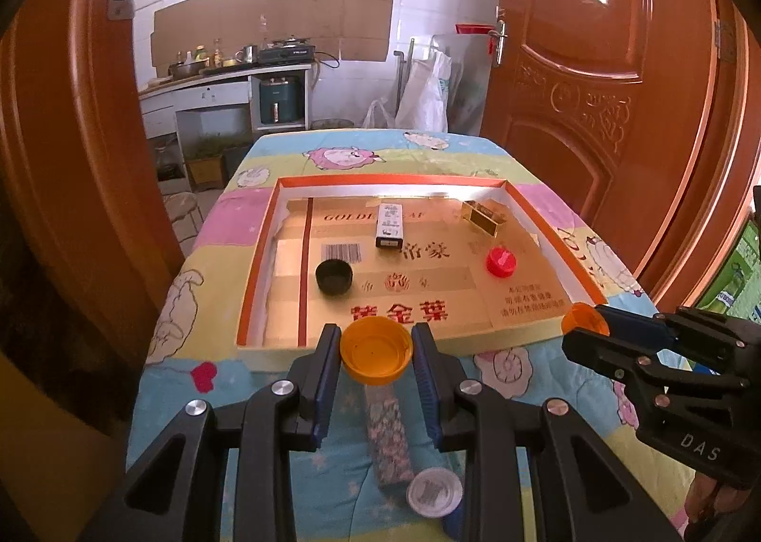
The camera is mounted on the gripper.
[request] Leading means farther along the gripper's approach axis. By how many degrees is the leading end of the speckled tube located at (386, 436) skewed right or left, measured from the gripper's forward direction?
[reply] left by 9 degrees
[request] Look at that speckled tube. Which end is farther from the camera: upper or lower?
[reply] the upper end
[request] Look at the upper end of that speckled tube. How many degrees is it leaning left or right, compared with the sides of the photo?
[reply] left by 10 degrees
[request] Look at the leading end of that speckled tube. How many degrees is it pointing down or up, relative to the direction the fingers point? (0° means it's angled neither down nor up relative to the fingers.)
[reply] up by 26 degrees
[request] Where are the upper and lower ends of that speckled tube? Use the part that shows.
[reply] (377, 383) and (395, 487)
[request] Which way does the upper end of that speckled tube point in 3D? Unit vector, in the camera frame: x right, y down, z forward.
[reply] [-0.15, -0.69, 0.71]
